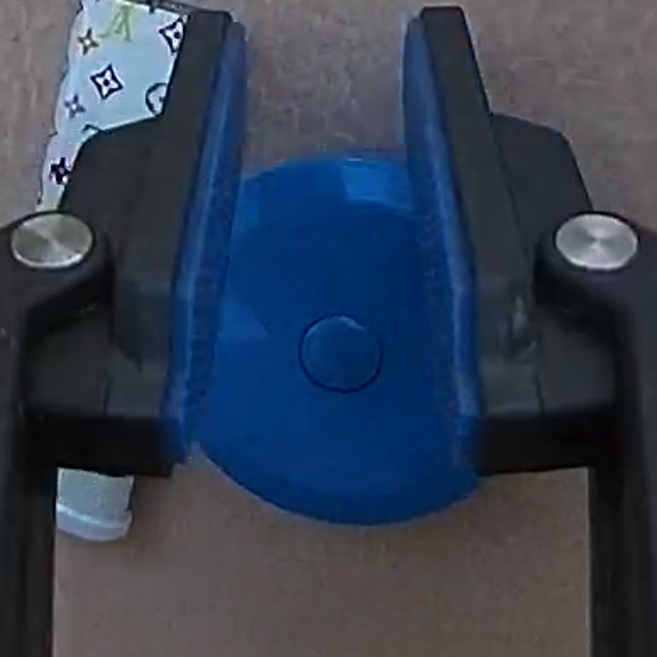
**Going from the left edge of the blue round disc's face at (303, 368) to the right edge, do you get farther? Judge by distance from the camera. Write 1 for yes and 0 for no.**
0

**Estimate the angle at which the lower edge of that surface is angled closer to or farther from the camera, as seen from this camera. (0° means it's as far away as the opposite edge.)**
19 degrees farther from the camera

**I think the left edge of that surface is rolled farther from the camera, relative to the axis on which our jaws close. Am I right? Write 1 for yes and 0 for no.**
1

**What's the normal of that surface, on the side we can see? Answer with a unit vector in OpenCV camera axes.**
[-0.24, 0.28, -0.93]

